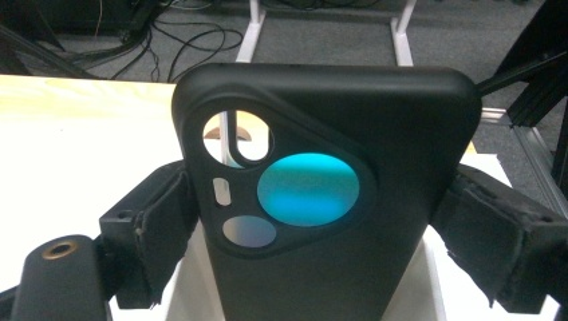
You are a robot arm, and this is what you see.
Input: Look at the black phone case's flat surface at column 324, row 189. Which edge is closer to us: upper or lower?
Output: The upper edge.
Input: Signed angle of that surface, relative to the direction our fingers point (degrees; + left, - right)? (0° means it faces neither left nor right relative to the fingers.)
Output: 1
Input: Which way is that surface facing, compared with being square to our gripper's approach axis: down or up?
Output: Down.
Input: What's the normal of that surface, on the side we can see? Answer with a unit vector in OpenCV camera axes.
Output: (-0.01, 0.52, -0.85)
